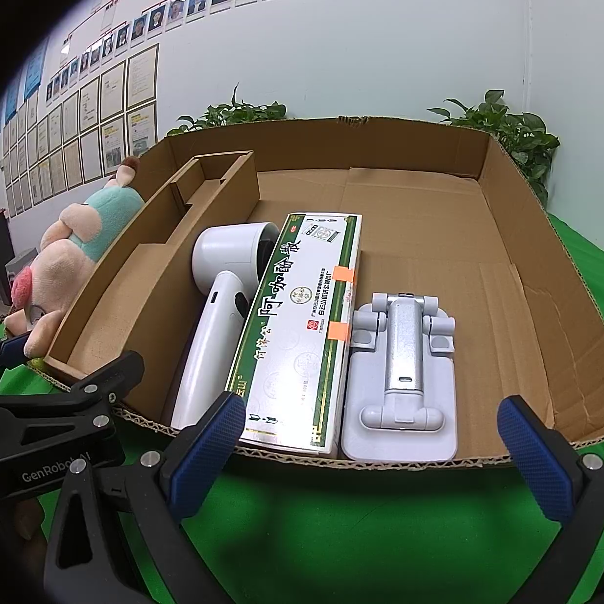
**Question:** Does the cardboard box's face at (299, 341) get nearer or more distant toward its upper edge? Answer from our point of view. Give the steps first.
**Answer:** Normal (right, down, forward): x=-0.13, y=-0.61, z=-0.78
Result: More distant.

